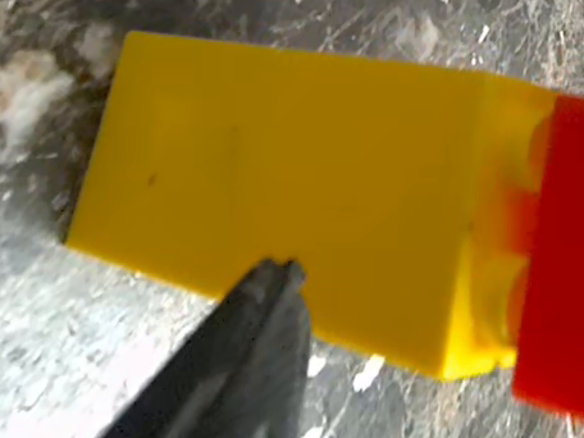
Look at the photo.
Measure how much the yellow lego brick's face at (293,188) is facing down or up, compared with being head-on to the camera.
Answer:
up by 4°
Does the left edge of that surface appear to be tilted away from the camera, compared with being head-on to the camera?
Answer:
yes
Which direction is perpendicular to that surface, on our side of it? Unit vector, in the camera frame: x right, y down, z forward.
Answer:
[-0.73, -0.02, -0.69]
